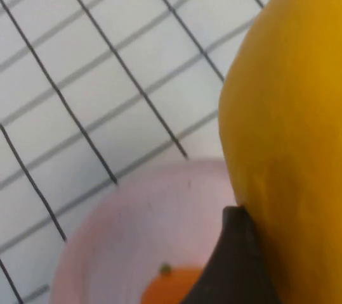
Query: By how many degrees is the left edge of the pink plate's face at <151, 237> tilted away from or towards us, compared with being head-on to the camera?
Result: 17 deg away from us.
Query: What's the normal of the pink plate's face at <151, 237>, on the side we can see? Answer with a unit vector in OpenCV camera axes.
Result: [-0.24, -0.08, -0.97]
